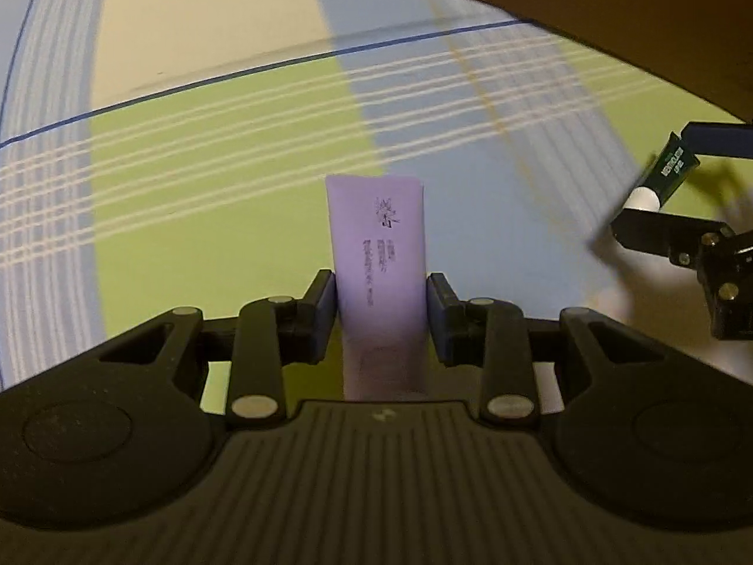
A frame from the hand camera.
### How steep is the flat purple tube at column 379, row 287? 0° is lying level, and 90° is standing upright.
29°

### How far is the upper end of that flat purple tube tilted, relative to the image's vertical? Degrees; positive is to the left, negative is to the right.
5

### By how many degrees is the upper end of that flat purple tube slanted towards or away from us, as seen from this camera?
towards by 20°

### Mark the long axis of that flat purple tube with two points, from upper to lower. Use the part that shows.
column 369, row 171 and column 390, row 402

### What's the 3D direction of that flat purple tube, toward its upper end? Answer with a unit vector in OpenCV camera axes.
(-0.09, -0.95, -0.31)

